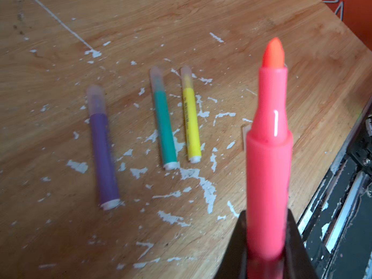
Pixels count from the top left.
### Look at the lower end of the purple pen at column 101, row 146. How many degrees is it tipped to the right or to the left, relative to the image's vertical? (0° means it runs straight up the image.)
Right by 8°

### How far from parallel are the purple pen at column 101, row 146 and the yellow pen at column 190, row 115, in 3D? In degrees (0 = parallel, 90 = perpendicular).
9°

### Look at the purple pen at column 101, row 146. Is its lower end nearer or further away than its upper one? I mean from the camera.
Nearer

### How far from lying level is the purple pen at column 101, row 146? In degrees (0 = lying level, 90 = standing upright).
0°

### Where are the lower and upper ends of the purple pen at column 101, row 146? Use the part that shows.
column 110, row 209 and column 93, row 85

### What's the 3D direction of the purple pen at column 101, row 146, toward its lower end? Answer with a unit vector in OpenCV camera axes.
x=0.26, y=0.92, z=-0.29

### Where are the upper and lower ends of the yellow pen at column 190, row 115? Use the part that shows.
column 185, row 66 and column 195, row 163

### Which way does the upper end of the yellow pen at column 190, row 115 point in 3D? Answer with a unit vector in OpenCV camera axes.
x=-0.11, y=-0.94, z=0.31

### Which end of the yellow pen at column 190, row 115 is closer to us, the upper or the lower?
Lower

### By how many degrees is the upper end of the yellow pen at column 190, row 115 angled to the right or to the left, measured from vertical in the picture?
Left by 6°

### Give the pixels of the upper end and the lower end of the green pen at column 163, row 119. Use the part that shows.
column 155, row 66 and column 171, row 170

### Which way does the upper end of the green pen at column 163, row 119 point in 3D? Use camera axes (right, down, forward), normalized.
x=-0.20, y=-0.93, z=0.31

